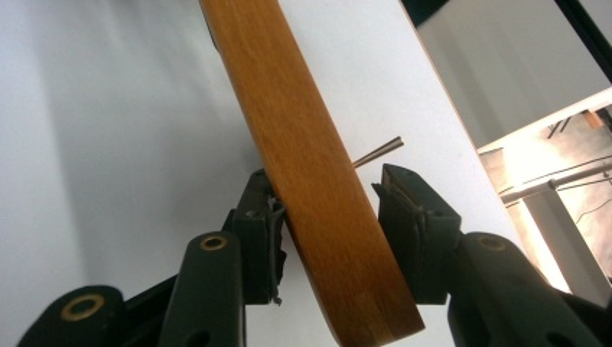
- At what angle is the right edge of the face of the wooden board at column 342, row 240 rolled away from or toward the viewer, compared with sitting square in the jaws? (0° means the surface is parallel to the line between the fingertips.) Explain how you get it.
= Normal (right, down, forward): (0.02, -0.28, -0.96)
Line between the fingertips: (1.00, 0.01, 0.01)
Result: 0 degrees.
